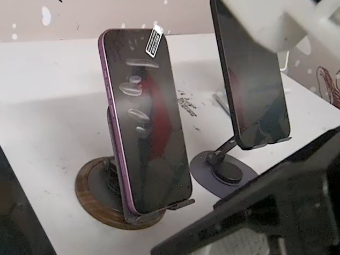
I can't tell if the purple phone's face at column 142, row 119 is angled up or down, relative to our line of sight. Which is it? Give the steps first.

Normal (right, down, forward): x=0.66, y=-0.17, z=-0.73
Result: Up.

